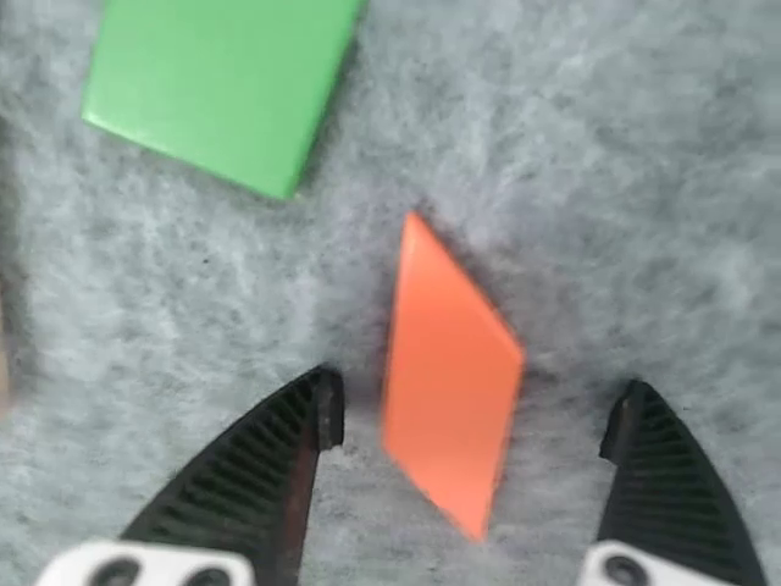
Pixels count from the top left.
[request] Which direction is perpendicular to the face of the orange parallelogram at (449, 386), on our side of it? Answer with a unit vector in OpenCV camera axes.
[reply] (-0.08, 0.41, -0.91)
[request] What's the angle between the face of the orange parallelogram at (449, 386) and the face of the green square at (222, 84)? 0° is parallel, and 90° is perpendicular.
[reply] 6 degrees
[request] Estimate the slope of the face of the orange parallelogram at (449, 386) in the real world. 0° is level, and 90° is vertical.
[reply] 4 degrees
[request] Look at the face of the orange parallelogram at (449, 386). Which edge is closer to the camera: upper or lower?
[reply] the upper edge
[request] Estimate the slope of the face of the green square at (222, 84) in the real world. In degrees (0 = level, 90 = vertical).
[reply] 3 degrees
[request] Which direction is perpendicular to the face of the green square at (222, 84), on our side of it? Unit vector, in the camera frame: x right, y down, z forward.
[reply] (0.02, 0.38, -0.93)
